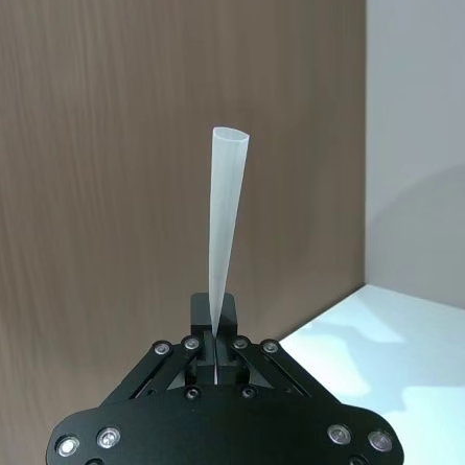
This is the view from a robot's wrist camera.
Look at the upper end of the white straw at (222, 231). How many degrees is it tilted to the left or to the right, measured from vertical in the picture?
5° right

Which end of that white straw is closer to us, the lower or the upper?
upper

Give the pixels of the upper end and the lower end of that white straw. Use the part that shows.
(231, 128) and (212, 335)

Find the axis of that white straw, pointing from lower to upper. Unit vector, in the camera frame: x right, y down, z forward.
(0.09, -0.77, -0.64)

